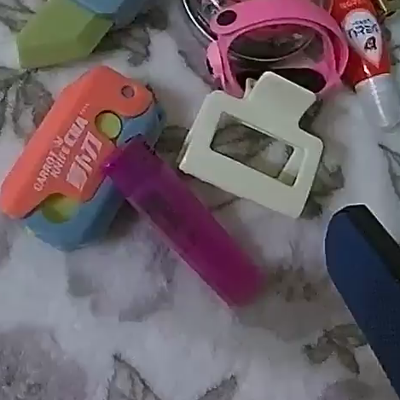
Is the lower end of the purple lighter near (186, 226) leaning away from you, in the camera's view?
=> Yes
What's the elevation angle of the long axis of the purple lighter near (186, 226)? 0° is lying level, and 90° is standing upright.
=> 16 degrees
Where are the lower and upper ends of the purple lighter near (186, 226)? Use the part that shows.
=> (252, 300) and (121, 150)
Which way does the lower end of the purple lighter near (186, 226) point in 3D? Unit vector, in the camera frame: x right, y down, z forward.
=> (0.61, 0.72, 0.33)
